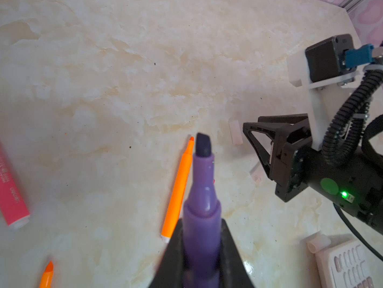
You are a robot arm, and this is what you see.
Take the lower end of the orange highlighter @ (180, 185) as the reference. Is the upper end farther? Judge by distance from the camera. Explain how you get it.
Ends: upper (192, 137); lower (165, 241)
Axis, lower to upper (right, down, forward): [0.25, -0.90, 0.35]
Result: Yes

